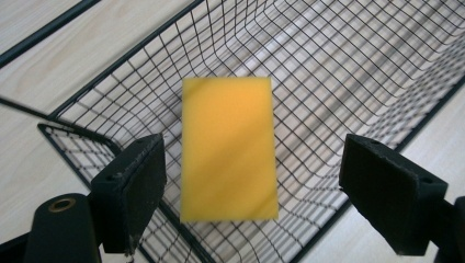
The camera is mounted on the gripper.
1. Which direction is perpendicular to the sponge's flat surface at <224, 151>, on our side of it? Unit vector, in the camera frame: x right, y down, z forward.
(0.03, -0.20, -0.98)
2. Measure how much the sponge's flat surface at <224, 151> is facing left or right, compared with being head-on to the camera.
0 degrees
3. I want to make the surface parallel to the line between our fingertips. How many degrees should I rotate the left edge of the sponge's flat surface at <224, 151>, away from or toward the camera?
Turn it 2 degrees away from the camera
